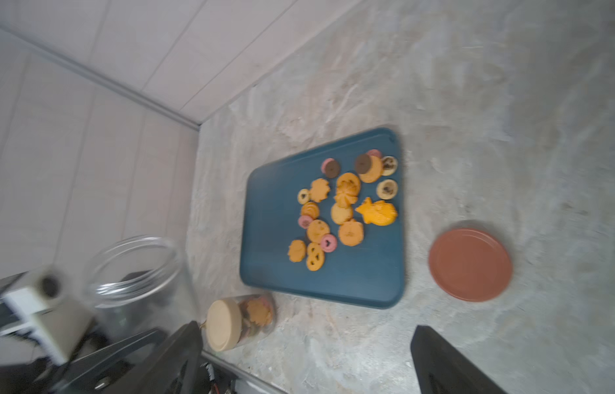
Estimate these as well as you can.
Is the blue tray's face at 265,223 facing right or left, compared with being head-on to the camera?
left
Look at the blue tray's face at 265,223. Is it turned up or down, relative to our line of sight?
up
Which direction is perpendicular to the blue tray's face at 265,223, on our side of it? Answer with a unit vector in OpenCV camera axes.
[-0.61, -0.20, -0.76]
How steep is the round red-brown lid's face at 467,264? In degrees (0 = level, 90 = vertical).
1 degree
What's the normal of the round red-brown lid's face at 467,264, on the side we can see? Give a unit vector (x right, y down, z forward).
[-0.60, -0.20, -0.77]
